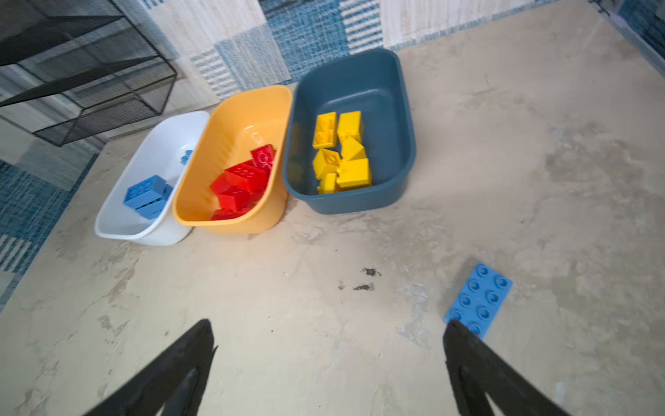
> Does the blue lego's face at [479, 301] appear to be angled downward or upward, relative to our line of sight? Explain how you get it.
Normal (right, down, forward): [-0.31, -0.49, -0.81]
Result: Up.
